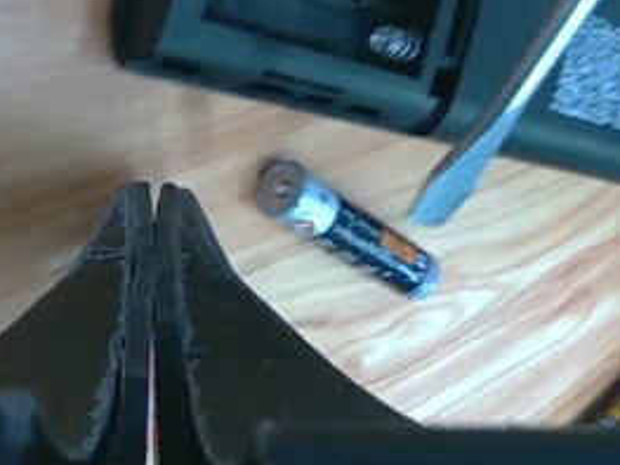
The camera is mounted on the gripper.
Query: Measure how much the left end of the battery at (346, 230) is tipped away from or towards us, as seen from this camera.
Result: Towards by 46 degrees
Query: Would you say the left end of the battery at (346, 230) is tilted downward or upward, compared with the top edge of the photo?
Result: Up
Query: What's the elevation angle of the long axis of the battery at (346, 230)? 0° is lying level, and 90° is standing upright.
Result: 3 degrees
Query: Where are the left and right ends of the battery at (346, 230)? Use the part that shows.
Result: (259, 175) and (436, 286)
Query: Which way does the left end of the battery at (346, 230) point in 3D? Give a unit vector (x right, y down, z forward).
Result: [-0.62, -0.37, -0.69]
